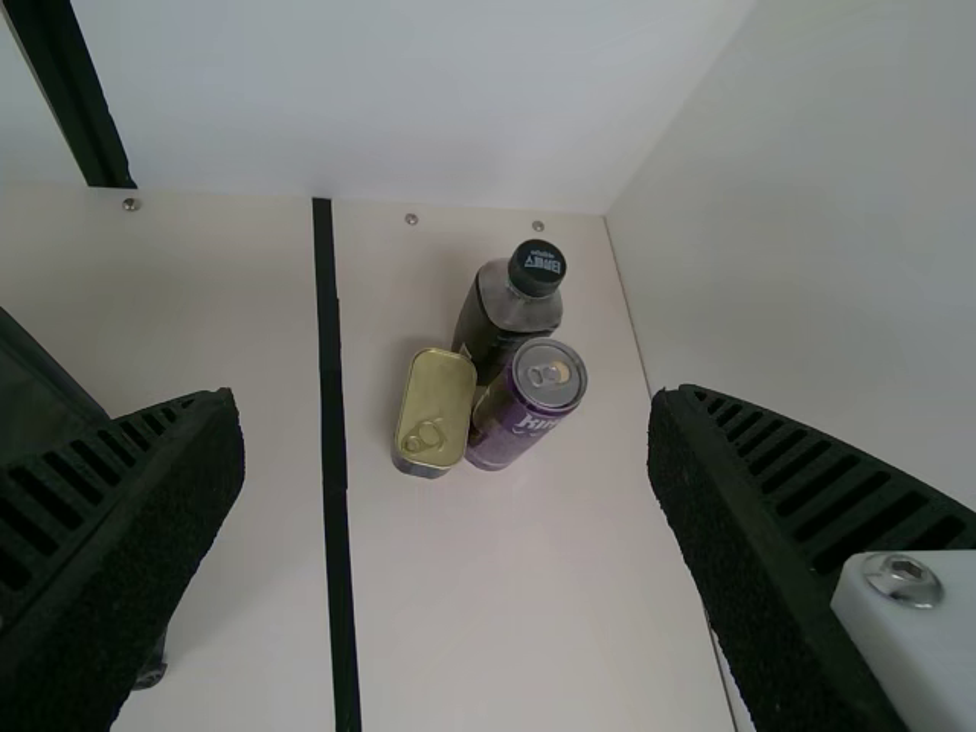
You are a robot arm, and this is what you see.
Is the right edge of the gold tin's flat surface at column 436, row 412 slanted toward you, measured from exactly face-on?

No.

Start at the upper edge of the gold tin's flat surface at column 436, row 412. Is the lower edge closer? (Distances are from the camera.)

Yes.

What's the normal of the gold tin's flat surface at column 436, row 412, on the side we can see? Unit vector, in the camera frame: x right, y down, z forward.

x=0.24, y=-0.38, z=-0.89

